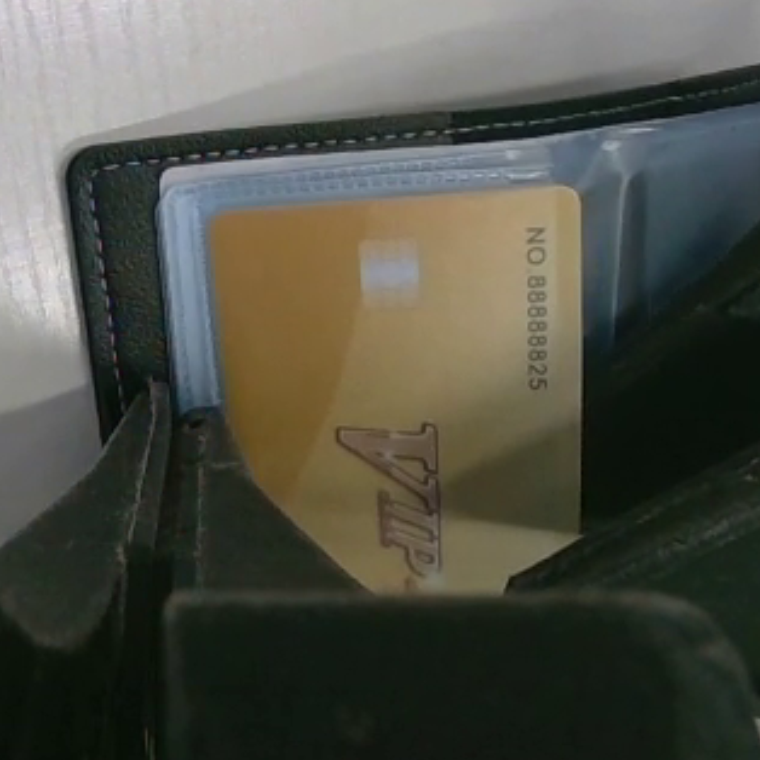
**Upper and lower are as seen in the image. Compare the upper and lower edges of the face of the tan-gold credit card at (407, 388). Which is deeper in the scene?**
the lower edge

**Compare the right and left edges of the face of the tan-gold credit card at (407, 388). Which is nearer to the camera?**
the left edge

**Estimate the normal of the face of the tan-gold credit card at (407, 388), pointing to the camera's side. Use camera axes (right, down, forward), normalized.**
(0.14, 0.30, -0.94)

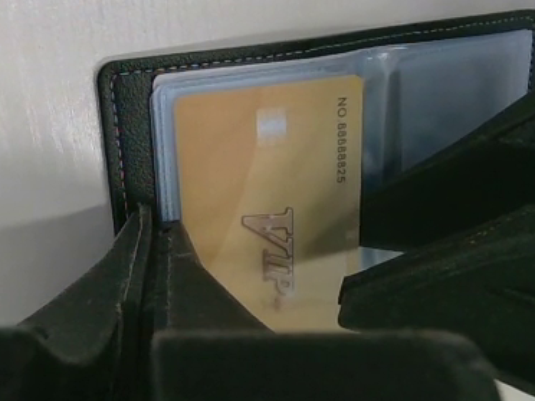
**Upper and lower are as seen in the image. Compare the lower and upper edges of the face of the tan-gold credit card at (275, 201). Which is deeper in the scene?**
the lower edge

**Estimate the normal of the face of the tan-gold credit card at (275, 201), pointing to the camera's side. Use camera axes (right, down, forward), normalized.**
(0.43, 0.30, -0.85)

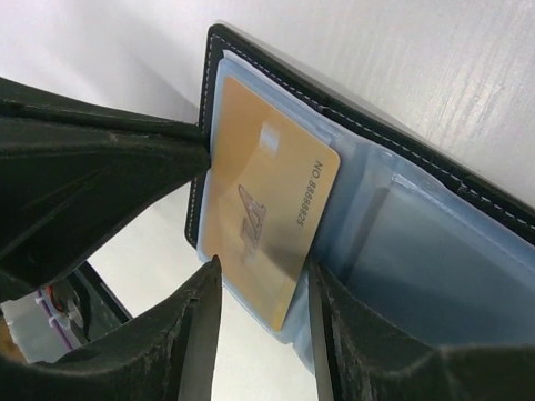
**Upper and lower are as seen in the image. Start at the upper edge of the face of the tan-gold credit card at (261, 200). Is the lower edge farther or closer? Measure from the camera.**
farther

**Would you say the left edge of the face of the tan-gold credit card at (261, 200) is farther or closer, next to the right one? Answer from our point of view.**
farther

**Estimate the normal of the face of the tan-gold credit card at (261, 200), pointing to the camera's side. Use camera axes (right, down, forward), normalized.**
(-0.73, 0.28, -0.63)

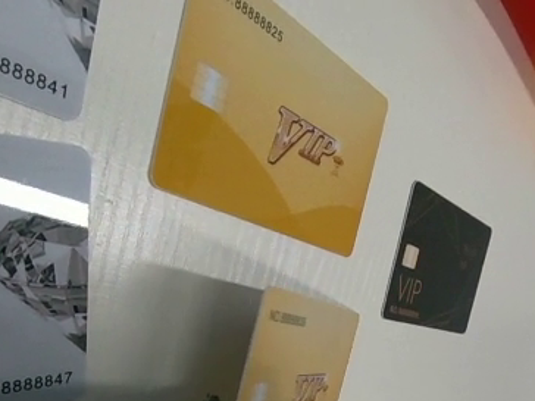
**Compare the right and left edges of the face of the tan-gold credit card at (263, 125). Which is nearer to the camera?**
the left edge

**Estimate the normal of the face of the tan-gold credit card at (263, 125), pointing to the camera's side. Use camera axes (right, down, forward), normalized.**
(0.73, 0.08, -0.68)

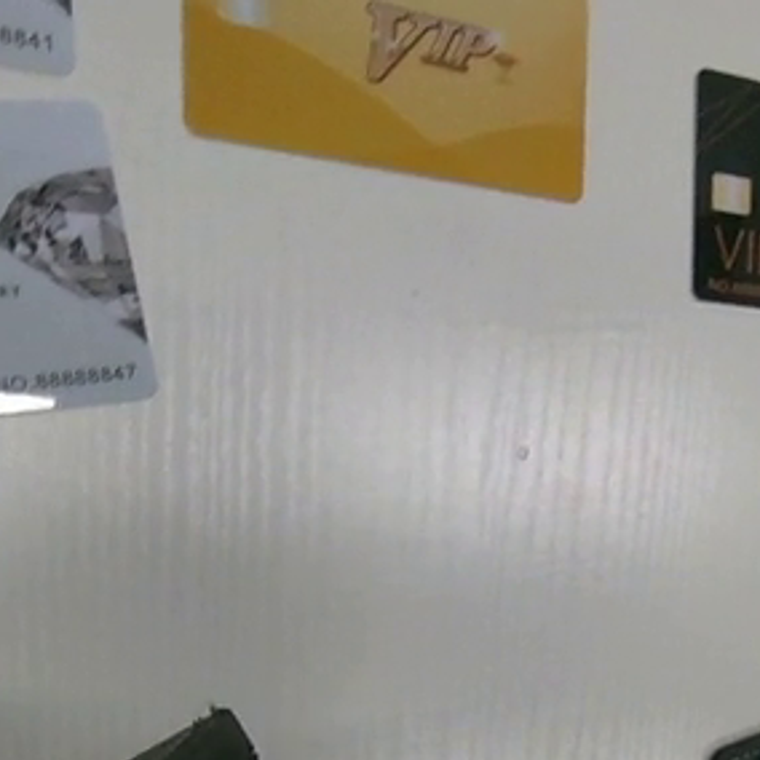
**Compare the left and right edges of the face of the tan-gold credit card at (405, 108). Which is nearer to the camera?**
the left edge

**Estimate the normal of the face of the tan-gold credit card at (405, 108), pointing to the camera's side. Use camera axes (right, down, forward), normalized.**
(0.28, -0.12, -0.95)

